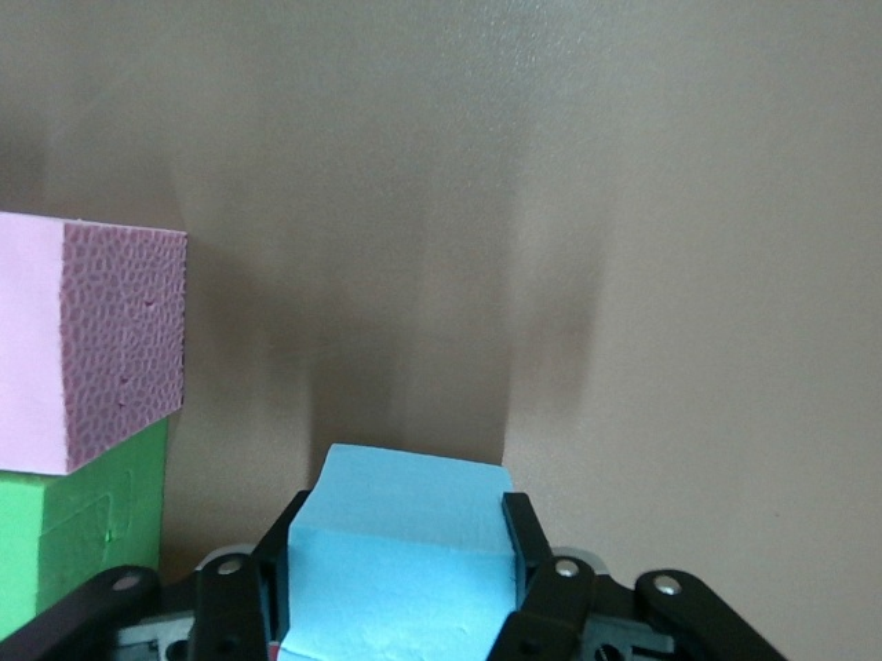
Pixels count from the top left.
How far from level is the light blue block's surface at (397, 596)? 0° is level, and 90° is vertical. 0 deg.
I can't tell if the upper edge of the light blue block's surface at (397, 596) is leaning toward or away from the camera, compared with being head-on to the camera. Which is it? Toward.
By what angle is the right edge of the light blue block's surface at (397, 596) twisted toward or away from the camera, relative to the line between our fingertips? Away by 1 deg.
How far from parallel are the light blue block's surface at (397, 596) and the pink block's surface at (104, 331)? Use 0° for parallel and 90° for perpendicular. 89 deg.
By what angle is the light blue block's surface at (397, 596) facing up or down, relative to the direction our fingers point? Down by 3 deg.
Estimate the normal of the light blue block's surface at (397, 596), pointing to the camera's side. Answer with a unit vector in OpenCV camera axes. (0.02, 0.13, -0.99)
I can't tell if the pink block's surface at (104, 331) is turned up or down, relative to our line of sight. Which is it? Down.
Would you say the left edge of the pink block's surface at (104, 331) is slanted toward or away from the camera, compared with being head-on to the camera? Toward.
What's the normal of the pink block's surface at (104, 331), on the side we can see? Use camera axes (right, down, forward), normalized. (1.00, 0.09, 0.01)
